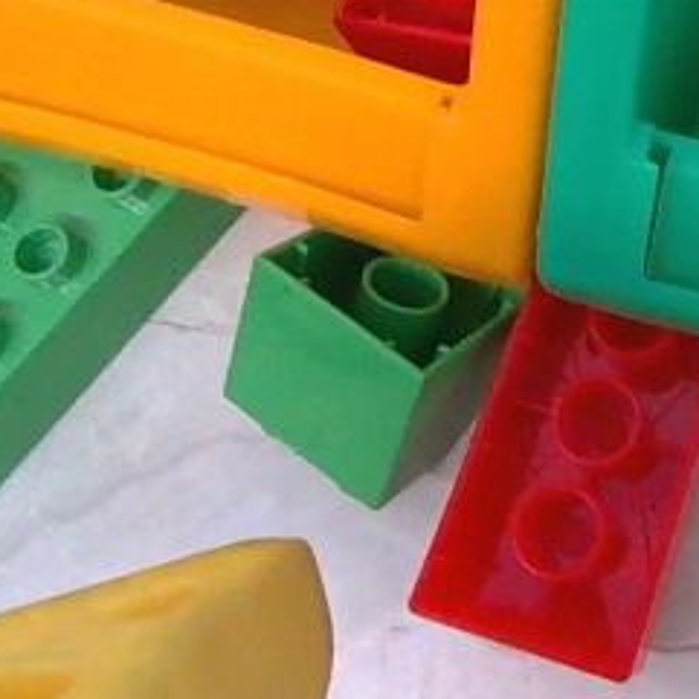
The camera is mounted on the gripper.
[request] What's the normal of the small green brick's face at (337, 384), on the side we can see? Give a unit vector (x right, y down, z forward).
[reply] [-0.62, 0.43, -0.65]
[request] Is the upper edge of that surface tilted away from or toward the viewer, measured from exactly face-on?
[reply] Toward the viewer.
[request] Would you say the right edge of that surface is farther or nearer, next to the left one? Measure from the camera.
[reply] Nearer.
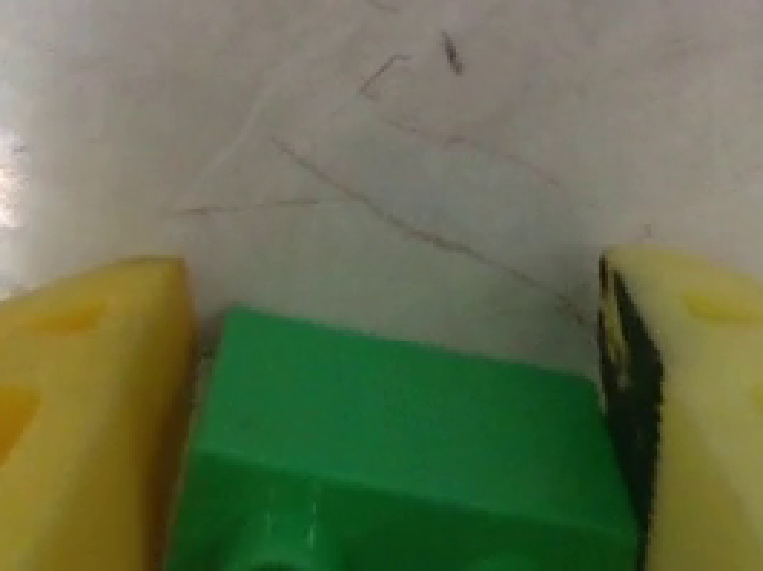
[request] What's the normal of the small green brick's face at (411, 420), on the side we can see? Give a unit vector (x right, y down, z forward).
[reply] [0.20, -0.88, -0.43]
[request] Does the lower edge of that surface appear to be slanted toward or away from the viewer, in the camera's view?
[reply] Toward the viewer.
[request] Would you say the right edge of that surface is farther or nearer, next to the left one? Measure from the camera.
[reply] Farther.
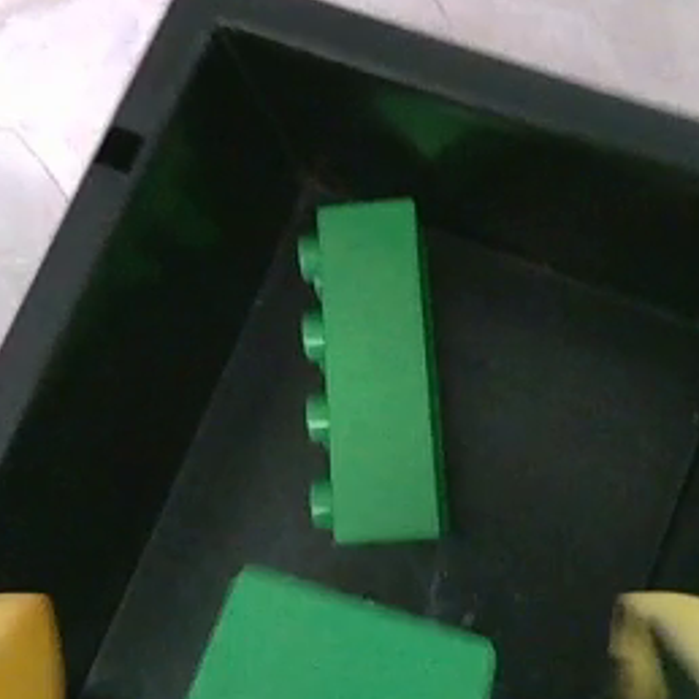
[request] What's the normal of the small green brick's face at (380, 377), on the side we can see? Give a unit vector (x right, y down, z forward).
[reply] [-0.13, -0.15, -0.98]
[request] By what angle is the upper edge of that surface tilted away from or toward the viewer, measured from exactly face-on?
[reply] 7° away from the viewer.
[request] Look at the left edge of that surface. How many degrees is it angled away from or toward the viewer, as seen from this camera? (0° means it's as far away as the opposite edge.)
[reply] 6° away from the viewer.
